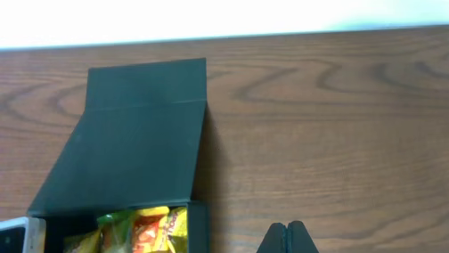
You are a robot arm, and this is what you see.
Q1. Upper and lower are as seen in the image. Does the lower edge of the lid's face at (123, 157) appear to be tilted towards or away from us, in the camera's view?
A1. towards

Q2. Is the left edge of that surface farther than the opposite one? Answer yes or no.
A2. yes

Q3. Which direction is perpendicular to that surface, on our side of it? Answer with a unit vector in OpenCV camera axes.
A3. [-0.20, -0.68, -0.70]

